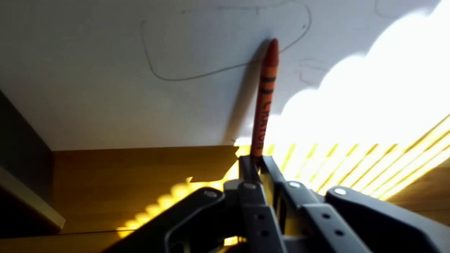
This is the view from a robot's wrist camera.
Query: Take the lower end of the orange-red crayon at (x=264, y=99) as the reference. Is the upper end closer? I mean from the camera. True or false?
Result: true
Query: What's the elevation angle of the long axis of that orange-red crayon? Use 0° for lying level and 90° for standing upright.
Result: 12°
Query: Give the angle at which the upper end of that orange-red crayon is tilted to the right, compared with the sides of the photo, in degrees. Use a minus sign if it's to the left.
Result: 9
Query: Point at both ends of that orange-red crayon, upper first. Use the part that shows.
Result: (x=274, y=38) and (x=254, y=156)
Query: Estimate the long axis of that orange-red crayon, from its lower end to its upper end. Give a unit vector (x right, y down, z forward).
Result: x=0.03, y=-0.74, z=-0.67
